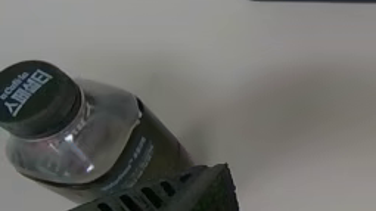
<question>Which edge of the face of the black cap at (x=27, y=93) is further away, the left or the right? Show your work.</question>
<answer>Normal (right, down, forward): (-0.33, -0.46, -0.82)
Result: Left</answer>
